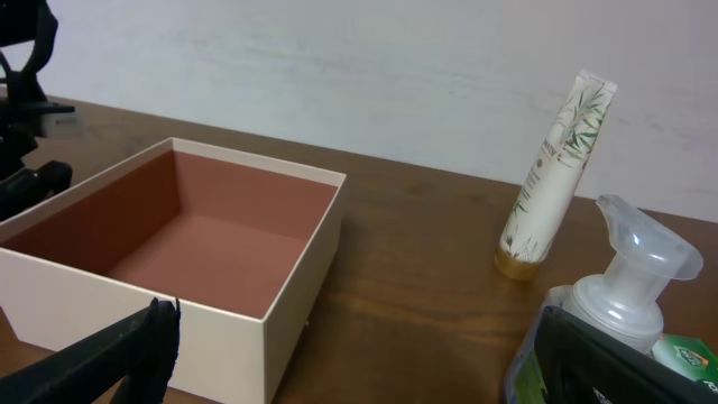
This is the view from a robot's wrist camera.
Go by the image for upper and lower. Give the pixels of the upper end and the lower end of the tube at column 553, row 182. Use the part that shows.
column 603, row 74 and column 508, row 276
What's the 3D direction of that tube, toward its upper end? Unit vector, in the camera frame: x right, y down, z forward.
x=0.19, y=-0.87, z=-0.45
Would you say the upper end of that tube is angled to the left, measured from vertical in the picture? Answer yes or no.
no
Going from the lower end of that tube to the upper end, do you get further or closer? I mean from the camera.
closer
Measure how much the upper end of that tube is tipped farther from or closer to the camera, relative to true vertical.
5° farther from the camera
